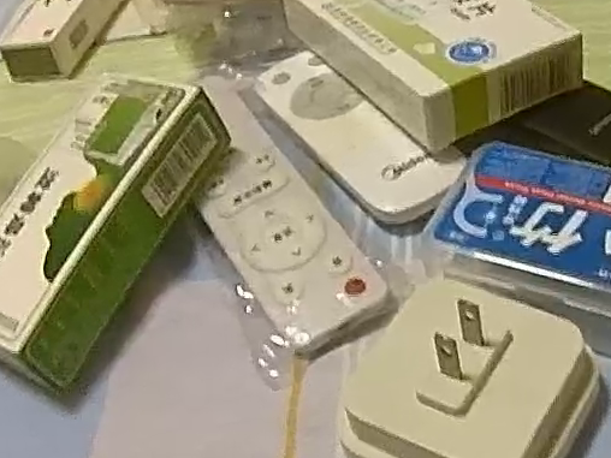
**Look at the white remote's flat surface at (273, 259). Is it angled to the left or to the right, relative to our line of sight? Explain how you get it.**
Normal (right, down, forward): x=-0.21, y=-0.60, z=-0.77
Result: to the left

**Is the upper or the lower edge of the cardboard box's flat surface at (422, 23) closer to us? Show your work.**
Normal (right, down, forward): x=-0.20, y=-0.73, z=-0.66
Result: the lower edge

